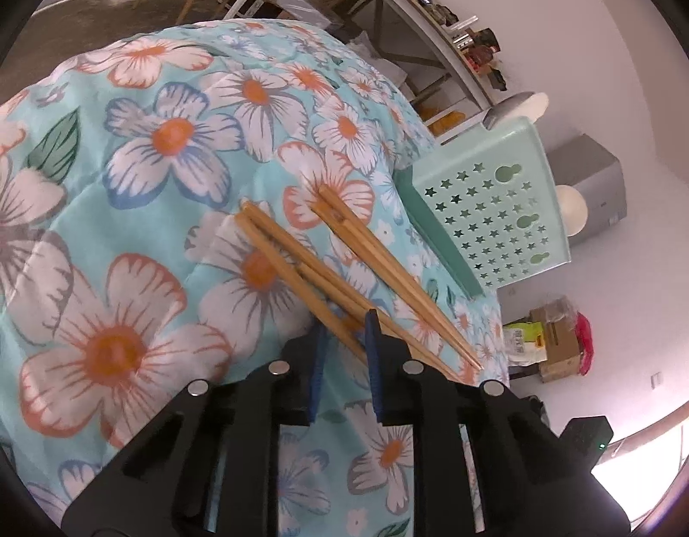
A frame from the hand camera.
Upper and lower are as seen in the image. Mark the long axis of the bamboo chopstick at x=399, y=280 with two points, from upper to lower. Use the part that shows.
x=313, y=193 and x=481, y=368
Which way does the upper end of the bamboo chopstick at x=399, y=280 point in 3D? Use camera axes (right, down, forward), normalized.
[-0.66, -0.60, -0.46]
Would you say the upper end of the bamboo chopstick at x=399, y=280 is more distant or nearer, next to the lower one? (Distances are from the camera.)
nearer
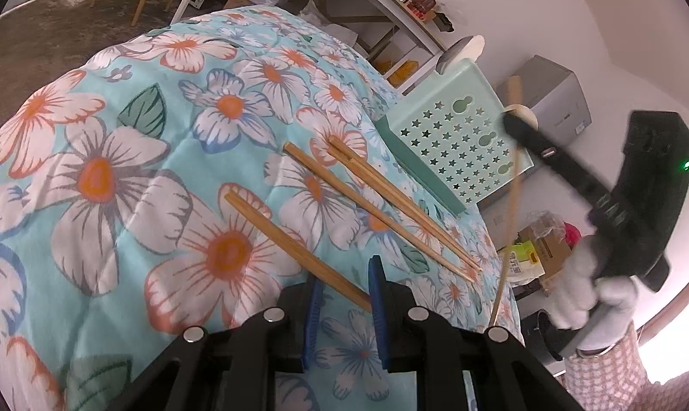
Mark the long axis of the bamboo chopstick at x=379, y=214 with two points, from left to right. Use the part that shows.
x=284, y=145 and x=473, y=284
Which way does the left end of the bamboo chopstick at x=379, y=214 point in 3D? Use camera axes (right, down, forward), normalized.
[-0.73, -0.50, -0.47]
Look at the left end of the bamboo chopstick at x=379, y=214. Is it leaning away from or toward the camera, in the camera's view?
toward the camera
